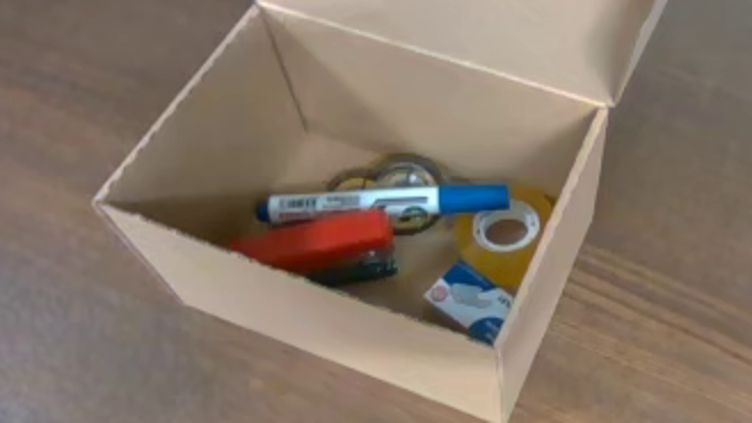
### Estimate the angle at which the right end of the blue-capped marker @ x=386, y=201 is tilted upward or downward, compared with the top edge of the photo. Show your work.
Ends: right x=508, y=197; left x=256, y=206
Result: upward by 2°

